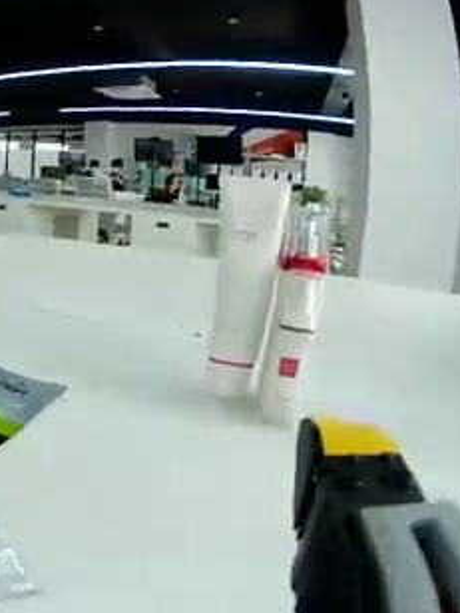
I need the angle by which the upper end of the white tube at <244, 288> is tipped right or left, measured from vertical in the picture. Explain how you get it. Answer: Ends: upper <257, 179>; lower <222, 397>
Result: 9 degrees right
